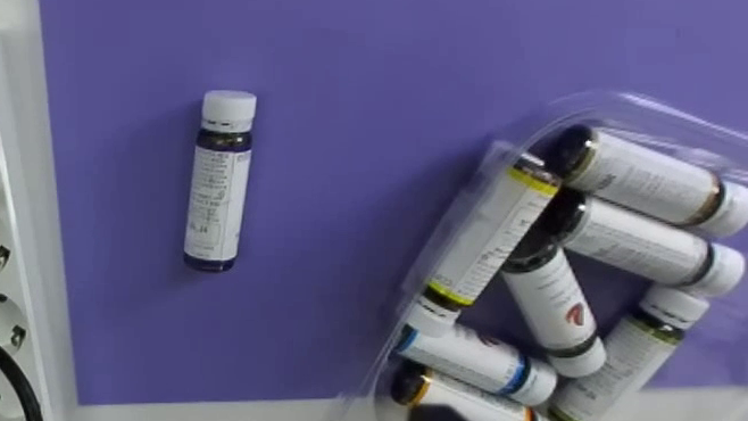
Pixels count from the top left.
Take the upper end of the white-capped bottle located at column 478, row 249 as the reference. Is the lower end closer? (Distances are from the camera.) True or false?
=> false
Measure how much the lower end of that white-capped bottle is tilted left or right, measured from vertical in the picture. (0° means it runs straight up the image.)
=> 36 degrees left
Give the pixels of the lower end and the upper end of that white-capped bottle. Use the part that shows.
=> column 418, row 332 and column 543, row 160
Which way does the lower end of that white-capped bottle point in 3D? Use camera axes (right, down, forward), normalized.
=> [-0.50, 0.85, 0.18]
